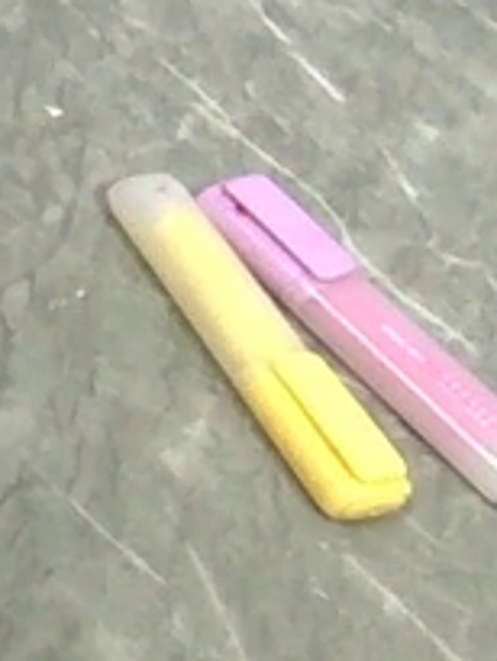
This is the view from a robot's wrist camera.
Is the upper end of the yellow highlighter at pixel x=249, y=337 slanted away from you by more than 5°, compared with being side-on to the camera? Yes
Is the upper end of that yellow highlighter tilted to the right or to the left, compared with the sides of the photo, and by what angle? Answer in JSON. {"direction": "left", "degrees": 37}
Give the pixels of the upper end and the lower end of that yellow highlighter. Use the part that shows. x=129, y=176 and x=381, y=514
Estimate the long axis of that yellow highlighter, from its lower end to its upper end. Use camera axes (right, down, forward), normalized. [-0.47, -0.78, 0.41]
